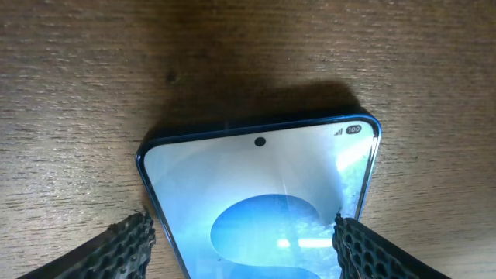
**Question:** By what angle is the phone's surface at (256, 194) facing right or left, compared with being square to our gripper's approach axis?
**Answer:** 6 degrees right.

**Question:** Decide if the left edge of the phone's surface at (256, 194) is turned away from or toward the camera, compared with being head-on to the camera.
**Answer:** Toward the camera.

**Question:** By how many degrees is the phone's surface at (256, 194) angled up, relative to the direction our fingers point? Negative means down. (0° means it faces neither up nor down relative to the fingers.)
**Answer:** -7

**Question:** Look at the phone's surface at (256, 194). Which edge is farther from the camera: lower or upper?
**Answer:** The lower edge.

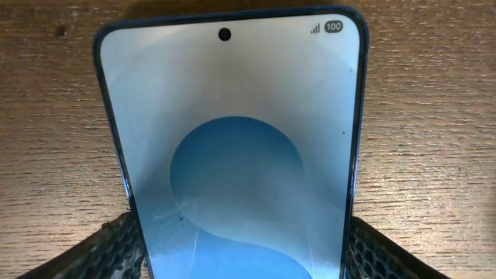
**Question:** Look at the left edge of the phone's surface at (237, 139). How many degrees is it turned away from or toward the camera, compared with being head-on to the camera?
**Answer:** 3 degrees away from the camera.

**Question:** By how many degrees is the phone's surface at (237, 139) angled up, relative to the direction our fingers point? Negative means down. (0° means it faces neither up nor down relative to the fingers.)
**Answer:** 7

